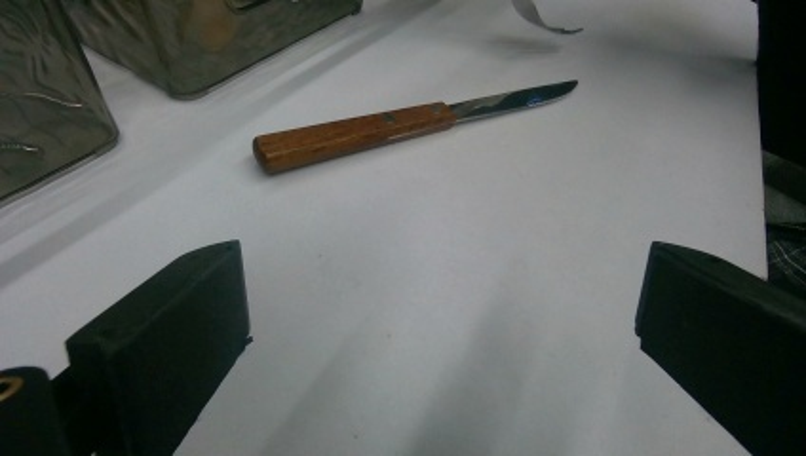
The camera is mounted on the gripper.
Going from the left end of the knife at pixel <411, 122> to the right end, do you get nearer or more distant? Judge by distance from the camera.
more distant
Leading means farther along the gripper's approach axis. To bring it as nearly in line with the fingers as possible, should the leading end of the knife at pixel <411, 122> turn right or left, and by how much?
turn it left by 58°
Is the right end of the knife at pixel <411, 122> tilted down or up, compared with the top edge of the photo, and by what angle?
up by 12°
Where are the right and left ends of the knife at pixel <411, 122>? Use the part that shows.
<577, 87> and <254, 156>
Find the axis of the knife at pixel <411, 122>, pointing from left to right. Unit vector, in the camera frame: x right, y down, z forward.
(0.84, -0.30, 0.46)
